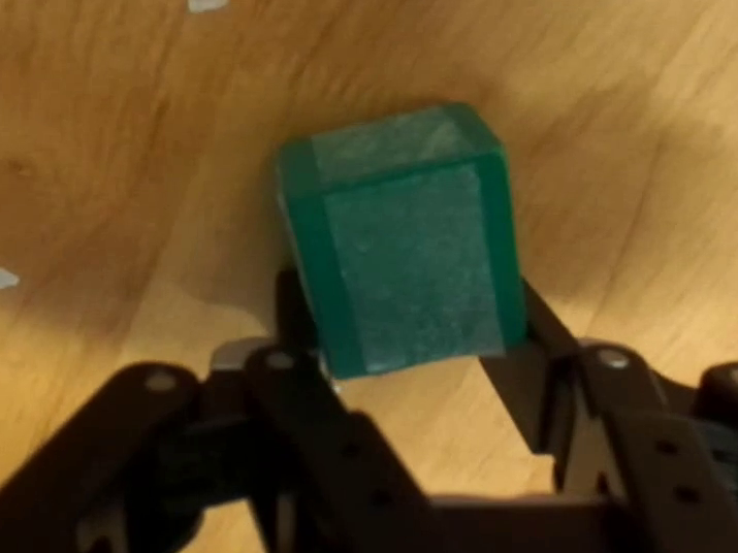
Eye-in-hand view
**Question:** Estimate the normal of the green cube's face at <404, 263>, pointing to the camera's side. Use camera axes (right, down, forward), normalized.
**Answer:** [0.15, 0.42, -0.90]

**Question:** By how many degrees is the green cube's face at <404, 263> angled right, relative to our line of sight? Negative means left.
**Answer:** 12

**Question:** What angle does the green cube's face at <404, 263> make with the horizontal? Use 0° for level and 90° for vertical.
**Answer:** 4 deg.

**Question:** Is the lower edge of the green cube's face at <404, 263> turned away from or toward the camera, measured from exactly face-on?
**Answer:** Away from the camera.

